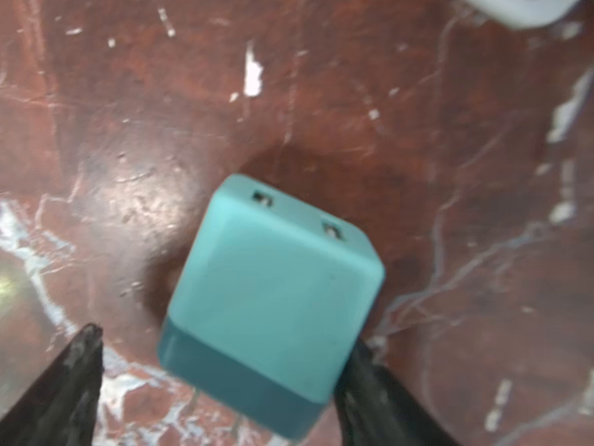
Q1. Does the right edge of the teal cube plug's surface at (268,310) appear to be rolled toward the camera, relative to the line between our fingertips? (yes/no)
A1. yes

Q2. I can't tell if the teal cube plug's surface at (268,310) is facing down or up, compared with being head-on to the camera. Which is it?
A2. down

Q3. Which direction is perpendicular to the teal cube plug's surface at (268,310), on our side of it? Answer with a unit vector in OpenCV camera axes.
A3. [0.09, 0.31, -0.95]

